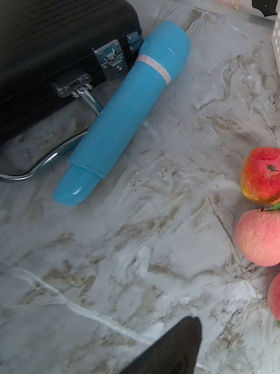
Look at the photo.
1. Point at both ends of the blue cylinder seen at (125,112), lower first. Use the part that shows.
(65,204) and (180,27)
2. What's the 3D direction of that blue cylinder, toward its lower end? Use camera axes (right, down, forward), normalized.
[-0.44, 0.89, -0.10]
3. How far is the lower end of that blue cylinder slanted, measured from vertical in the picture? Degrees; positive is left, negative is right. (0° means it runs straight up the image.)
33
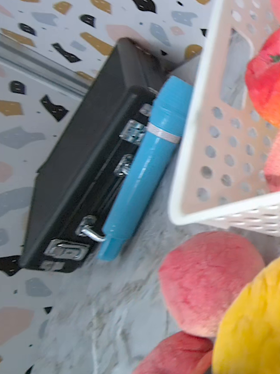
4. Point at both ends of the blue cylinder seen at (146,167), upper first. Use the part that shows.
(184,81) and (106,260)
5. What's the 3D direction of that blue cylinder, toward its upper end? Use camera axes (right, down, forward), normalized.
[0.35, -0.88, -0.31]
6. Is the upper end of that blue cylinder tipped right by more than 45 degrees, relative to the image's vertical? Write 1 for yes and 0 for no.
0
